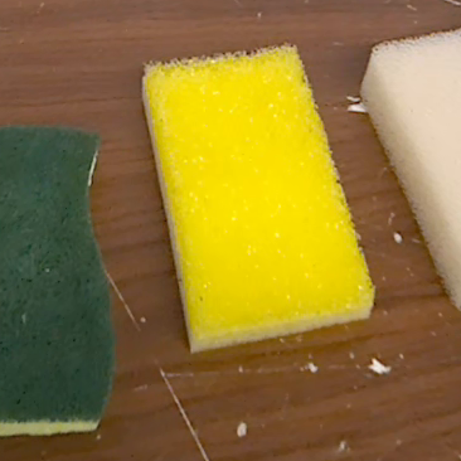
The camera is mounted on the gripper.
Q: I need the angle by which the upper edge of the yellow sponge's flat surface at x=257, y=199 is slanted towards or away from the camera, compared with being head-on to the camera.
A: 26° away from the camera
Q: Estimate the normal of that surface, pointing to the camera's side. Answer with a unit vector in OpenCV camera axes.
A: (0.07, -0.41, -0.91)
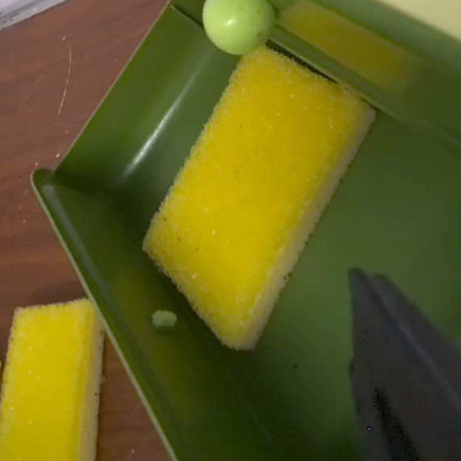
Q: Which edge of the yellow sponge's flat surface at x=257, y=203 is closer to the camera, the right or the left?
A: The right edge
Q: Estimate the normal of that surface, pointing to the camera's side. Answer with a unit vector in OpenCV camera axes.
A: (-0.39, -0.16, -0.91)
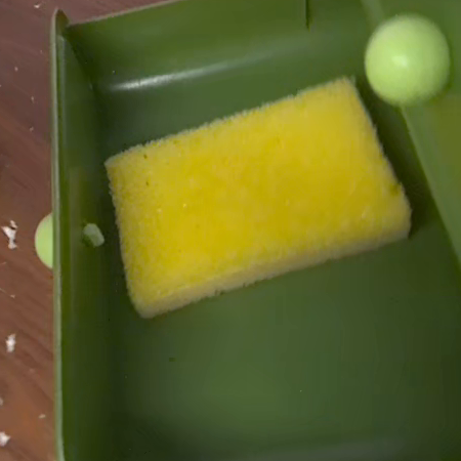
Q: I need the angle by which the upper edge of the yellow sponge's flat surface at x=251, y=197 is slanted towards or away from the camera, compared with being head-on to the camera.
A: 25° away from the camera
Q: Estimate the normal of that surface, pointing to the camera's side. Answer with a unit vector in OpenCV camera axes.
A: (-0.01, -0.38, -0.92)
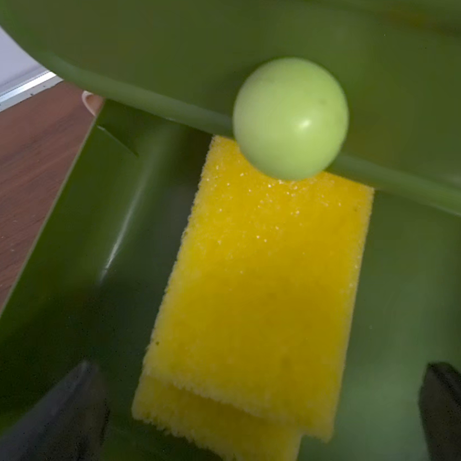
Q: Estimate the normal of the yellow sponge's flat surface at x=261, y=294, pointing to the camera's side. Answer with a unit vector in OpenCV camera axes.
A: (-0.18, -0.01, -0.98)
